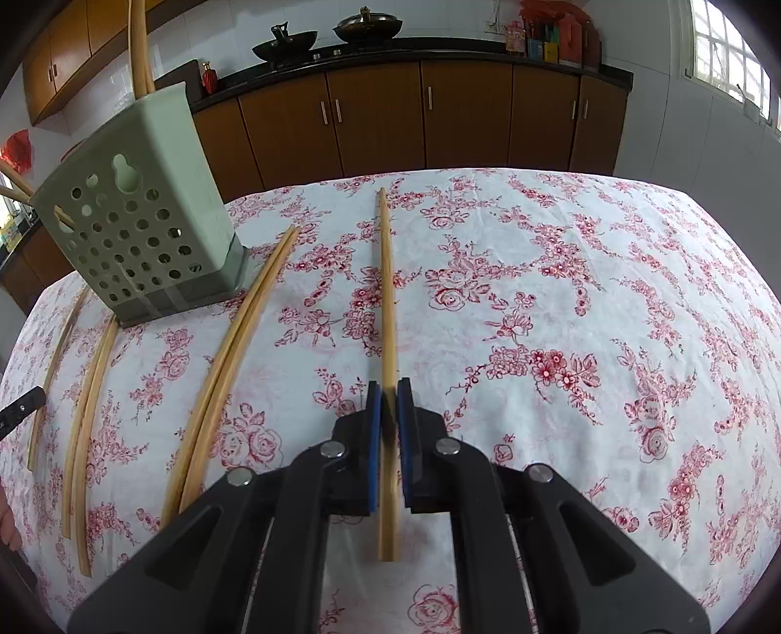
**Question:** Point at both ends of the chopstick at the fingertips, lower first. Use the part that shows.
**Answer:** (391, 561) and (386, 187)

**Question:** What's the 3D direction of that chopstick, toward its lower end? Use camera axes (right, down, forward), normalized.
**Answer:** x=0.01, y=0.76, z=-0.65

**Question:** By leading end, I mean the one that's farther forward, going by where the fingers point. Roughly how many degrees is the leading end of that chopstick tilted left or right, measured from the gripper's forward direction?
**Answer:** Left by 1 degree

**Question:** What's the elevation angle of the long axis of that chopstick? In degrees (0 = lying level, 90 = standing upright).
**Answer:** 1 degree

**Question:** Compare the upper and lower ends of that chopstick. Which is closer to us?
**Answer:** The lower end

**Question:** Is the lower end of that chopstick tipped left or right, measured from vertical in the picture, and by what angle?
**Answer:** Right by 1 degree

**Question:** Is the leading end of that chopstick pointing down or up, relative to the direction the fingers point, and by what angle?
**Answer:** Up by 35 degrees

